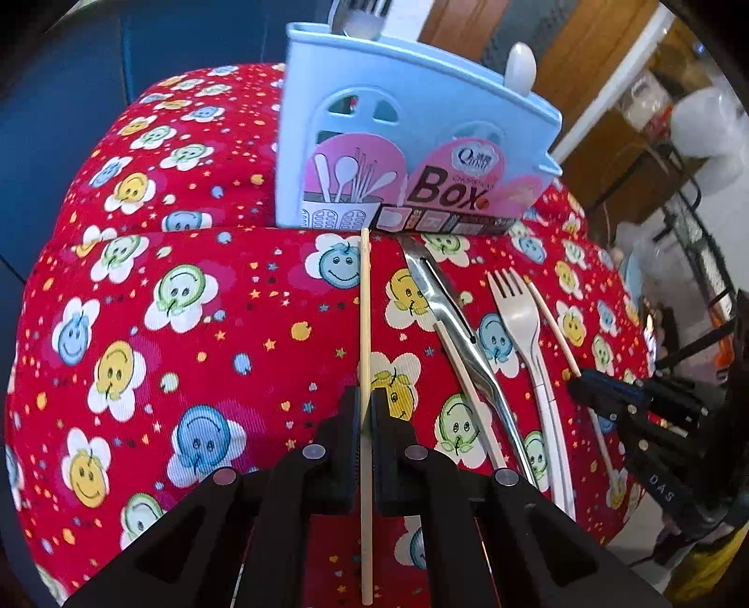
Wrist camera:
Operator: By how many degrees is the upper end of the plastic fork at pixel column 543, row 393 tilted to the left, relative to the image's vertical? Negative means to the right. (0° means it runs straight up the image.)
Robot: 14
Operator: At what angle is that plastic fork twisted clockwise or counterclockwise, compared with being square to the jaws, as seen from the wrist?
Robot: CCW by 14 degrees.
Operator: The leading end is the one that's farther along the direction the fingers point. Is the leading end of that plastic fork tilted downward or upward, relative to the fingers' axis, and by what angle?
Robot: Up by 54 degrees.
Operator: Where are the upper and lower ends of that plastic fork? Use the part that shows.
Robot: column 500, row 267 and column 564, row 522
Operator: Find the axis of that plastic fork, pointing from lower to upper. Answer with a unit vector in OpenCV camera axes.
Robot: (-0.21, -0.90, 0.39)
